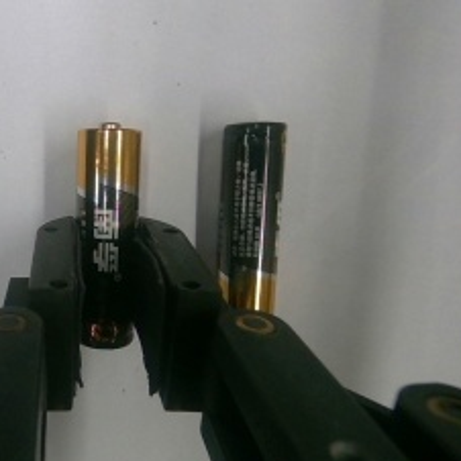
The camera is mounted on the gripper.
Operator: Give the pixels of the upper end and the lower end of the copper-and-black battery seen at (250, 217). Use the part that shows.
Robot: (255, 124) and (244, 308)
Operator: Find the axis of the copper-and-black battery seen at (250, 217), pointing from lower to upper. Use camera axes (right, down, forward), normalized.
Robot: x=0.05, y=-0.99, z=-0.13
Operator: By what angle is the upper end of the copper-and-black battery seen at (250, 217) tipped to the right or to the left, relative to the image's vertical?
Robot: 4 degrees to the right.
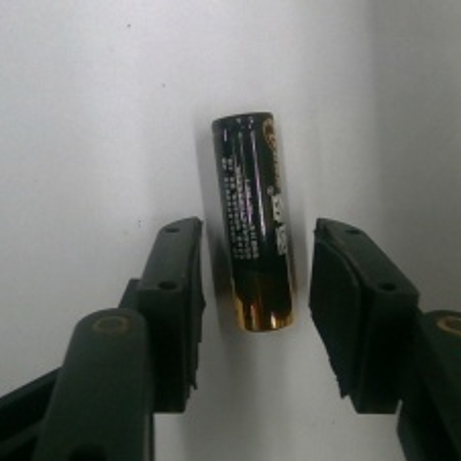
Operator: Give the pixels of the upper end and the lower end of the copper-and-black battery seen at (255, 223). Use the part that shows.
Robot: (239, 115) and (271, 330)
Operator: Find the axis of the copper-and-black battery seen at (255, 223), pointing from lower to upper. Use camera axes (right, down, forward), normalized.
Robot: x=-0.15, y=-0.98, z=-0.11
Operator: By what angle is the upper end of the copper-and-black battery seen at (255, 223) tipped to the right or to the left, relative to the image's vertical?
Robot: 8 degrees to the left.
